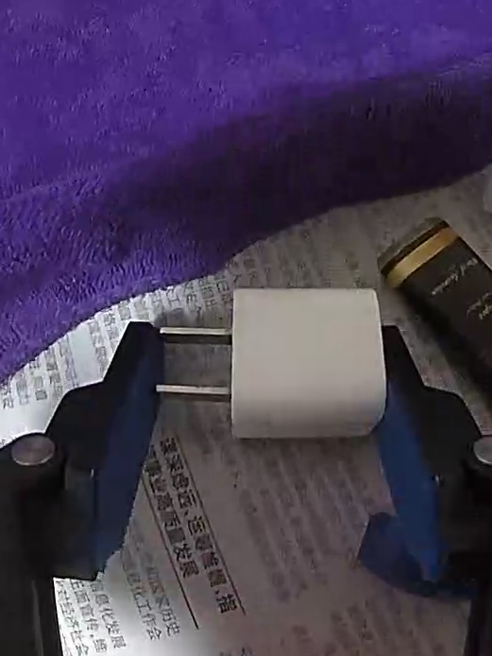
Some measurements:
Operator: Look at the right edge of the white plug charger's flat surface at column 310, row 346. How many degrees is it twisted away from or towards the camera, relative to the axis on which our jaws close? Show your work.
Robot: Normal (right, down, forward): (-0.04, -0.22, -0.97)
Line between the fingertips: (1.00, 0.01, -0.01)
Result: towards the camera by 1°
